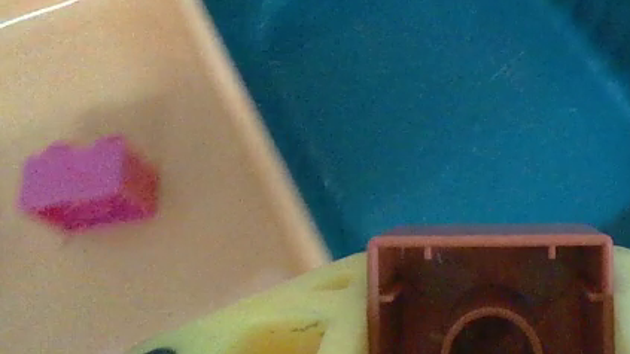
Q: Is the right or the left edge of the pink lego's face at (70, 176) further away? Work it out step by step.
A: Normal (right, down, forward): (-0.14, -0.36, -0.92)
Result: The left edge
